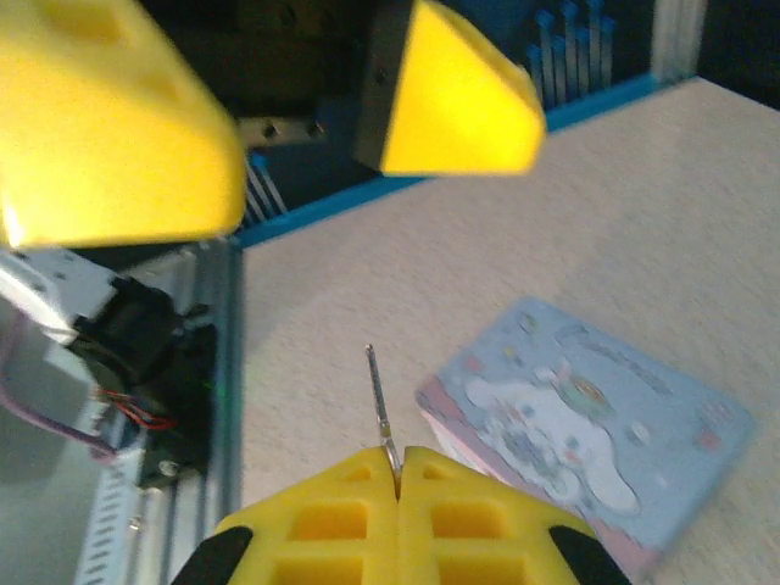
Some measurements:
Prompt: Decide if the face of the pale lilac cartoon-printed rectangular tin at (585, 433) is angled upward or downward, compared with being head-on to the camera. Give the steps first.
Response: Normal (right, down, forward): x=-0.29, y=-0.69, z=-0.67
Result: upward

